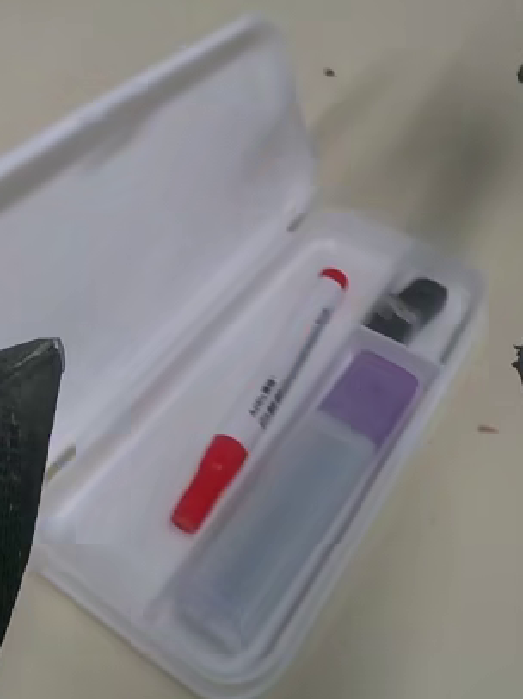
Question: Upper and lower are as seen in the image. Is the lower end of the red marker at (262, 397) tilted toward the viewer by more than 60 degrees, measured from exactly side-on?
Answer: no

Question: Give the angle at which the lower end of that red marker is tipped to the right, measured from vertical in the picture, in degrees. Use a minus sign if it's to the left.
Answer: -32

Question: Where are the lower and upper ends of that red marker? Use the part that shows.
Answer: (182, 528) and (340, 270)

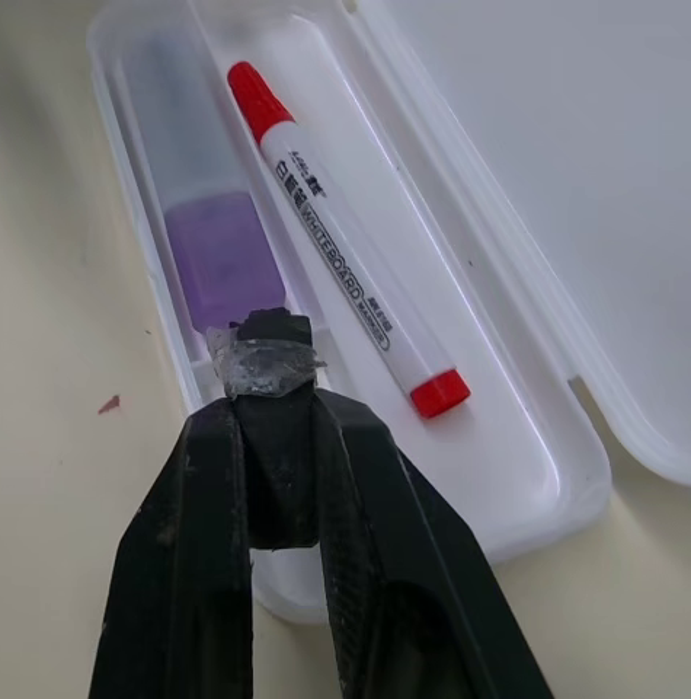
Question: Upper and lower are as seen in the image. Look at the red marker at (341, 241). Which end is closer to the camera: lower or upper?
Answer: lower

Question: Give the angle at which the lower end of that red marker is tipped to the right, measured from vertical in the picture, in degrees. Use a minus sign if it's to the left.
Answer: 31

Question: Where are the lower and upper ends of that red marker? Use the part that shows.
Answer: (444, 411) and (234, 66)

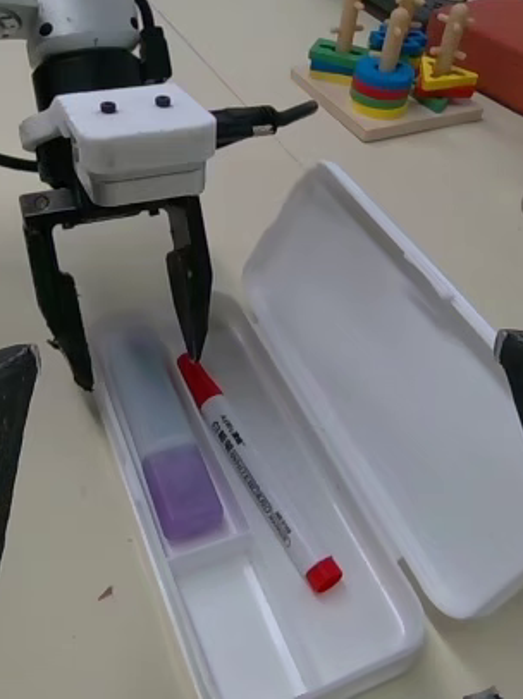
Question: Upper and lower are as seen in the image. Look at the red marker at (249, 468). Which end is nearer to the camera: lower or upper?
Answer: lower

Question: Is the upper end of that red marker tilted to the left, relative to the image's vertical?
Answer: yes

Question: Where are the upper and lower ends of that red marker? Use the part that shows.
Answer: (181, 355) and (324, 592)

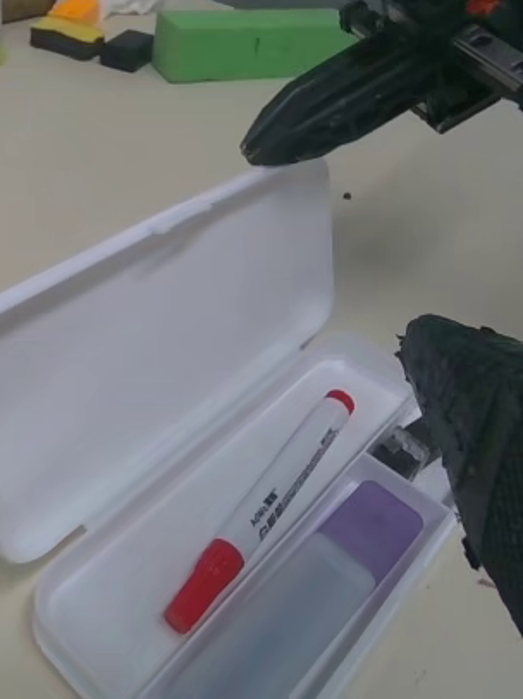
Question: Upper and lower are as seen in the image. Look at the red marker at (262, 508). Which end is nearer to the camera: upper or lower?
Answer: lower

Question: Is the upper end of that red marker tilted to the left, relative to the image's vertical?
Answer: no

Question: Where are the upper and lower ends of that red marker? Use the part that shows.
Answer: (346, 393) and (173, 628)

